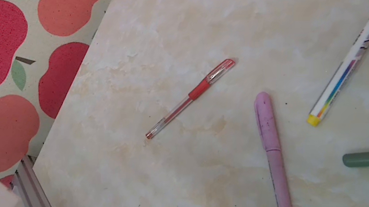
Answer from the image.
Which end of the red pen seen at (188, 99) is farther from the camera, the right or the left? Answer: left
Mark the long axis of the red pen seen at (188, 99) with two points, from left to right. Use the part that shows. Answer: (147, 138) and (232, 58)
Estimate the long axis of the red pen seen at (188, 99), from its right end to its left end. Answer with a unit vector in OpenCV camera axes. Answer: [-0.69, 0.64, 0.34]
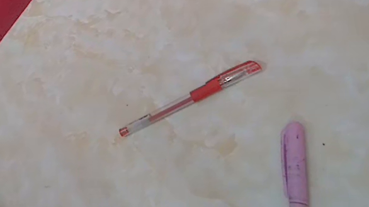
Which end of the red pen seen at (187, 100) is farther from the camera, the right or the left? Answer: left
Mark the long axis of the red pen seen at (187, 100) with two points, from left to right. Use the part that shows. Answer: (120, 135) and (259, 62)
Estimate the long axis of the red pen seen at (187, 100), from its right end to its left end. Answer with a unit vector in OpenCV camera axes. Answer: [-0.85, 0.44, 0.27]
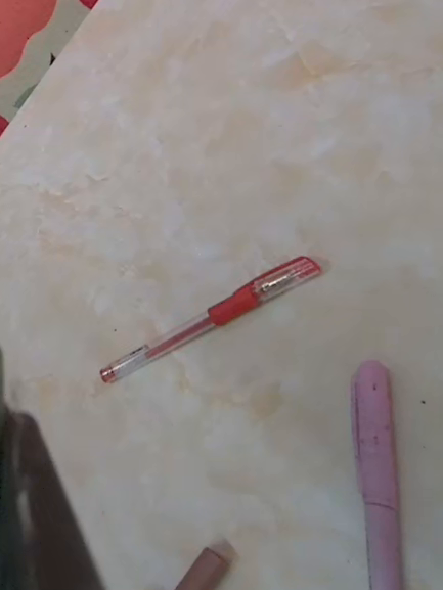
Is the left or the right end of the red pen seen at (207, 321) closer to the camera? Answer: right
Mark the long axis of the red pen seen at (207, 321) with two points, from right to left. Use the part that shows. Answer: (316, 260) and (102, 380)
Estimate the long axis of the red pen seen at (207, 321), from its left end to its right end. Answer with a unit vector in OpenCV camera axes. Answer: [0.81, -0.48, -0.34]
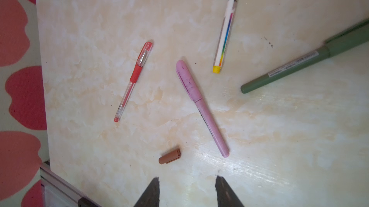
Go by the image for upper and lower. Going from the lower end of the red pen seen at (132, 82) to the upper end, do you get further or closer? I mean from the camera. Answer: closer
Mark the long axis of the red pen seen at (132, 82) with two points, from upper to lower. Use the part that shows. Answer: (149, 41) and (115, 122)
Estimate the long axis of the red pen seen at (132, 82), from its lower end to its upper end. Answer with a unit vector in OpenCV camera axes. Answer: [0.52, -0.79, -0.33]
